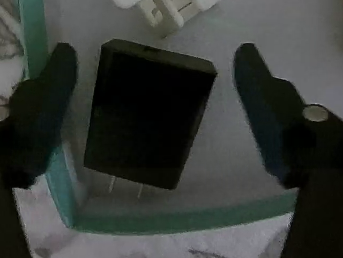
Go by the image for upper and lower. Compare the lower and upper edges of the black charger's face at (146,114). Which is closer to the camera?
Upper.
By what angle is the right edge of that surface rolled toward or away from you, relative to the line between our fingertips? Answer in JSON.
{"direction": "toward", "degrees": 7}
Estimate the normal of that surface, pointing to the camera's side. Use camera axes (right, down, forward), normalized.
x=-0.06, y=0.44, z=-0.90
